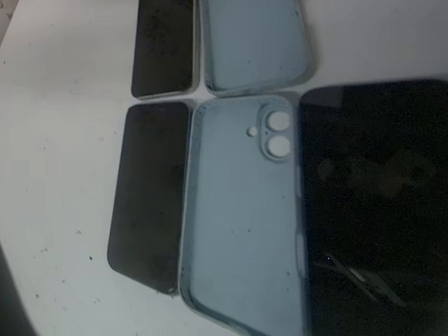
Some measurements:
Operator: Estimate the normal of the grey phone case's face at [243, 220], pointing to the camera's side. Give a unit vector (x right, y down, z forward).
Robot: [-0.52, -0.28, -0.81]
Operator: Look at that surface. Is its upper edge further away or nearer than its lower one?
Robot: further away
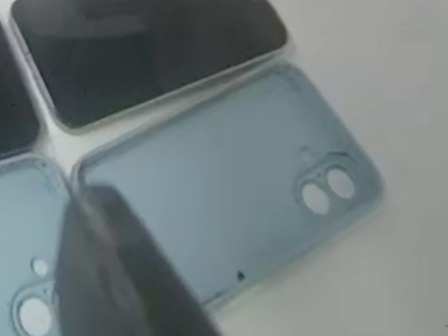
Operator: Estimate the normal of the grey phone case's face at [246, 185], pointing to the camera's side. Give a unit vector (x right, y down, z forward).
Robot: [0.41, -0.36, -0.84]
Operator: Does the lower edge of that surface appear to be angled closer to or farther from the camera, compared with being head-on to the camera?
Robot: closer
